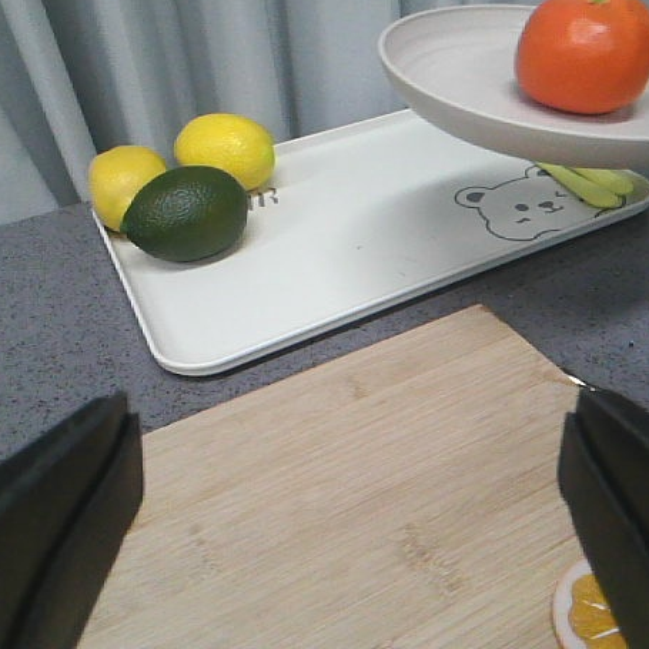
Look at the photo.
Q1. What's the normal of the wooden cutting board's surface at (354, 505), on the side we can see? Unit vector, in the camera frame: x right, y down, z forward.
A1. (-0.09, -0.79, -0.60)

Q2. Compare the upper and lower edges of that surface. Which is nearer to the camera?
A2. The lower edge

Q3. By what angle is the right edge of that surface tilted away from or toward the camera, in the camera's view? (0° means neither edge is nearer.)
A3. 5 deg toward the camera

